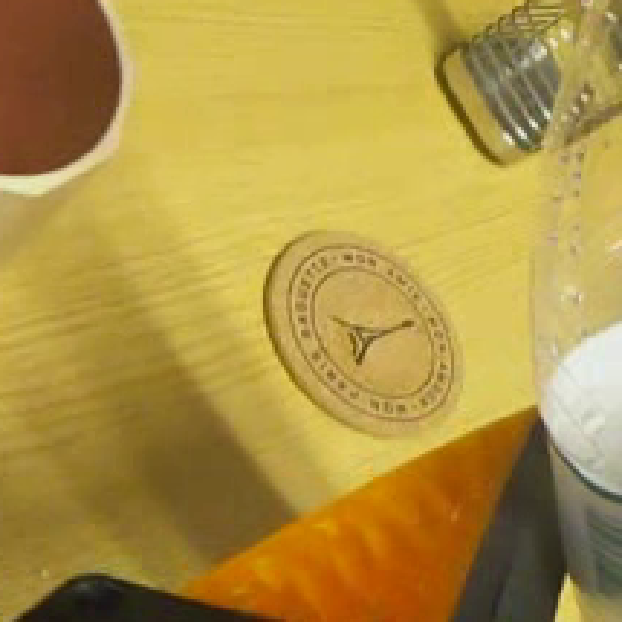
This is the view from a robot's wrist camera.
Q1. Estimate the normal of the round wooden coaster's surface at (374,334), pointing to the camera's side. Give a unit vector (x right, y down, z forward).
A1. [0.49, -0.45, -0.75]

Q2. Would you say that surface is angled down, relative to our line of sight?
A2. nope

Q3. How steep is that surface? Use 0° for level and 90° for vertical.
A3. 2°

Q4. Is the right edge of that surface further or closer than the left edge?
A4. further

